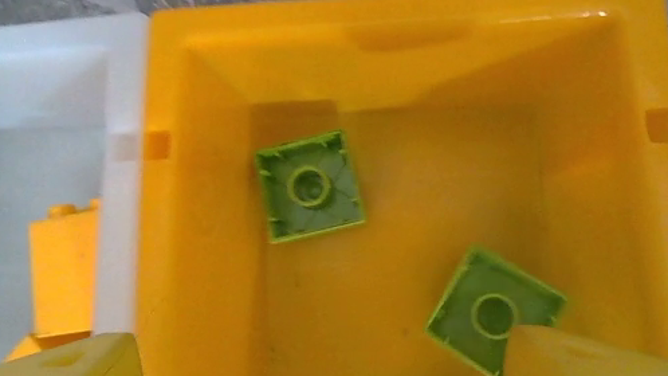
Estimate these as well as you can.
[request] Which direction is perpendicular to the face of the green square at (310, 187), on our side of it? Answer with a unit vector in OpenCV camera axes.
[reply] (-0.10, -0.02, -0.99)
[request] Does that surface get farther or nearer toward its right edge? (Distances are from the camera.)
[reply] nearer
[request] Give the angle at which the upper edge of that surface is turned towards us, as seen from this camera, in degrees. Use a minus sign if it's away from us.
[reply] -1
